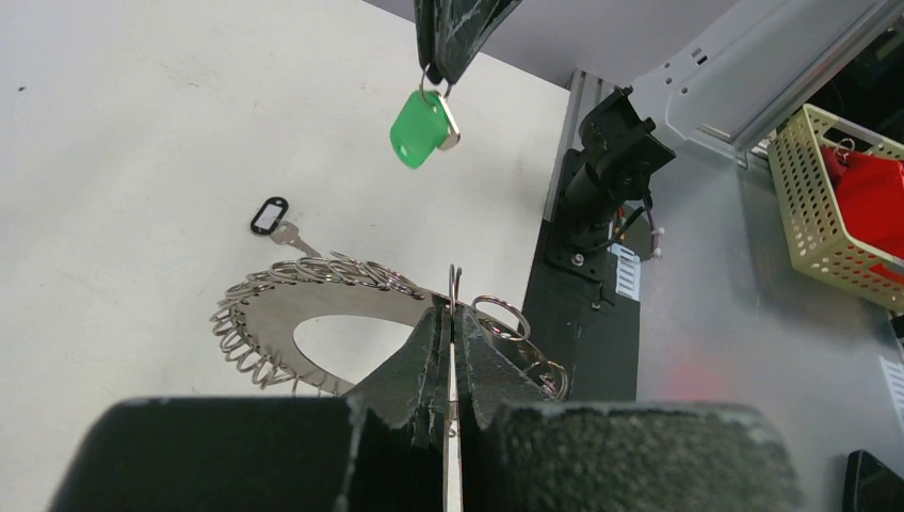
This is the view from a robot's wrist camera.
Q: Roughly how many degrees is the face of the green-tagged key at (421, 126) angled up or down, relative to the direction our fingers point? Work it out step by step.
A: Normal (right, down, forward): (-0.40, 0.34, -0.85)
Fingers: (0.01, -0.76, 0.65)
Result: 28° up.
